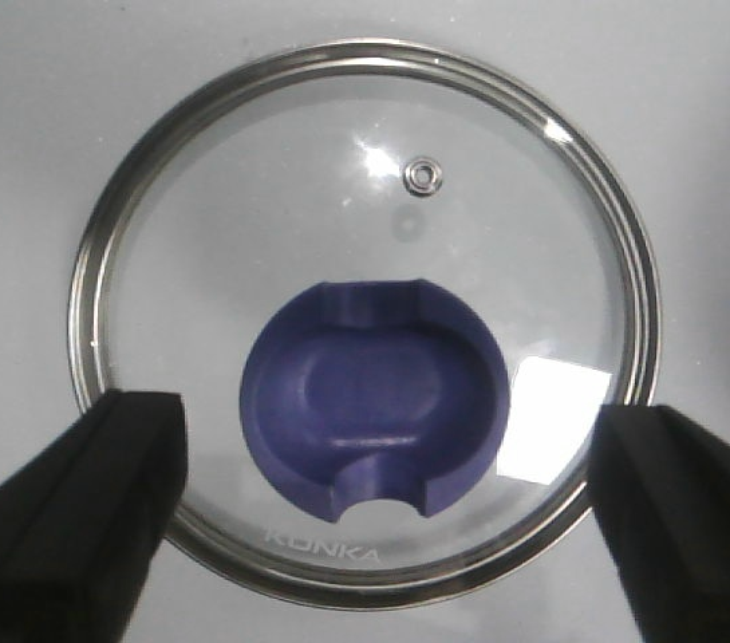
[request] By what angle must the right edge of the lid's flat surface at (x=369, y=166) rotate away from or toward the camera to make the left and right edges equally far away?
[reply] turn it 1 deg toward the camera
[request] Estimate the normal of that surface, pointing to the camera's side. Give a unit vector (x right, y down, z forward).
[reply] (0.01, 0.25, -0.97)
